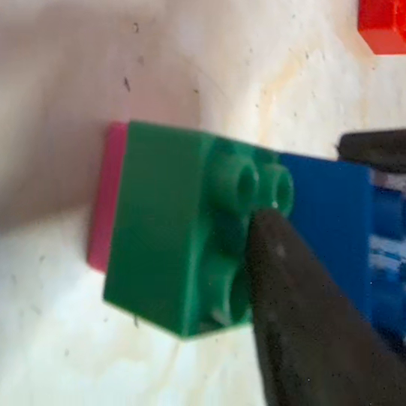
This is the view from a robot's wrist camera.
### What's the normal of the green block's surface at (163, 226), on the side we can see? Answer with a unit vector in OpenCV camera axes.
x=-0.51, y=-0.09, z=-0.85

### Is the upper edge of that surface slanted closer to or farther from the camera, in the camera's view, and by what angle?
5 degrees farther.

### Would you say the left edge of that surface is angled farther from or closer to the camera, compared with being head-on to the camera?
Farther.

